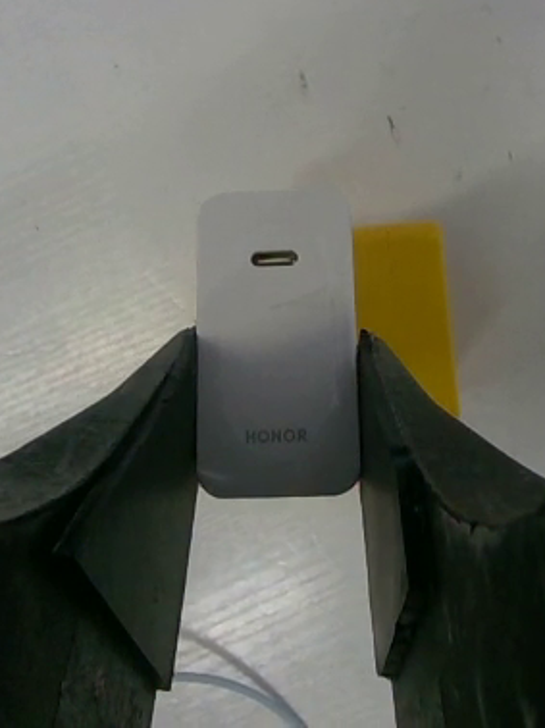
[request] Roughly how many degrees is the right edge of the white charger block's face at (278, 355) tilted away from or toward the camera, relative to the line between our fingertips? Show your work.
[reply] Normal (right, down, forward): x=-0.03, y=-0.06, z=-1.00
Line between the fingertips: x=1.00, y=0.01, z=-0.06
Result: 2 degrees away
